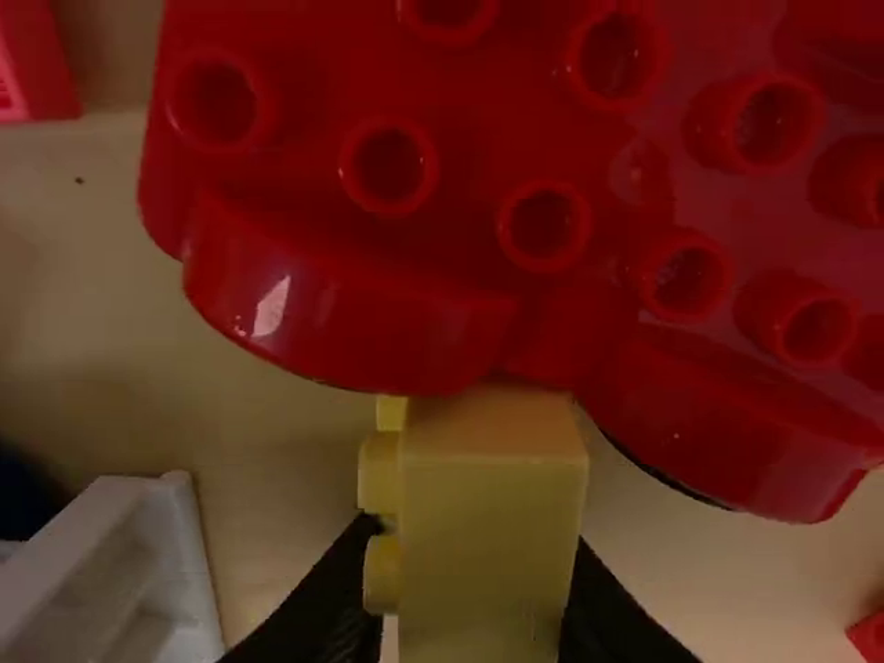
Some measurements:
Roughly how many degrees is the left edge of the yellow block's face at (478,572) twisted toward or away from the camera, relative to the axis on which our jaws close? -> Toward by 1°
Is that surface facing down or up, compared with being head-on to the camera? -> Down
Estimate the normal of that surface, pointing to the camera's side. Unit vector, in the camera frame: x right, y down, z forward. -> x=0.00, y=0.31, z=-0.95
